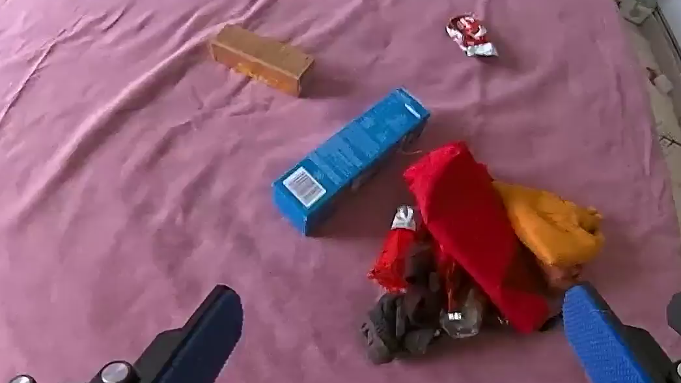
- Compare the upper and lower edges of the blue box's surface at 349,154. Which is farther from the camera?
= Upper.
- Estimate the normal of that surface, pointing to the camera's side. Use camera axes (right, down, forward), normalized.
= [0.10, -0.42, -0.90]
